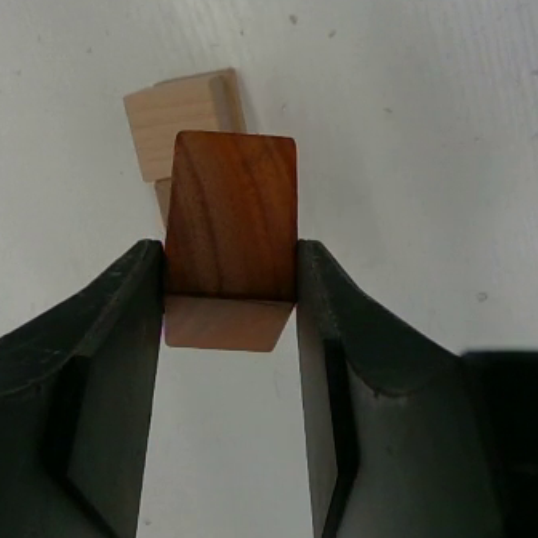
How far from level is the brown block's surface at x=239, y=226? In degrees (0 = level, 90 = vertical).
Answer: 32 deg.
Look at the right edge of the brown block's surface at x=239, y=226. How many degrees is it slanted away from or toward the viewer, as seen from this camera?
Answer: 4 deg away from the viewer.
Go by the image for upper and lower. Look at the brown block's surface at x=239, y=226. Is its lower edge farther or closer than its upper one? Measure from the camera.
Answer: Closer.
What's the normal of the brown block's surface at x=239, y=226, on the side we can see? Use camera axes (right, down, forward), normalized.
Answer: x=0.11, y=-0.18, z=-0.98
